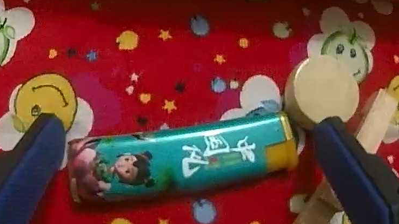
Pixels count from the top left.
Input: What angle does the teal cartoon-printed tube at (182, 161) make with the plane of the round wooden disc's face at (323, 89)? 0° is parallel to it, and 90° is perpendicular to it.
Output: 5 degrees
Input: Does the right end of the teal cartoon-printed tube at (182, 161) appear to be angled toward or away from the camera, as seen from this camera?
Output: away from the camera
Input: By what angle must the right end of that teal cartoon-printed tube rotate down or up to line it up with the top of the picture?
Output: turn it down by 11 degrees
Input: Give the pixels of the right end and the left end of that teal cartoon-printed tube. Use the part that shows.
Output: (294, 134) and (68, 177)
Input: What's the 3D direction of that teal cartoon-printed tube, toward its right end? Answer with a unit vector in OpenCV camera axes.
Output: x=0.96, y=-0.17, z=0.22
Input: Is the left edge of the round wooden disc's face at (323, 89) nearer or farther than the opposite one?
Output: nearer
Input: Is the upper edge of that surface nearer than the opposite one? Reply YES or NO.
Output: NO
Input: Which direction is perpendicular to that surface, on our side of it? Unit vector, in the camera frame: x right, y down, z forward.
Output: x=0.10, y=-0.20, z=-0.97
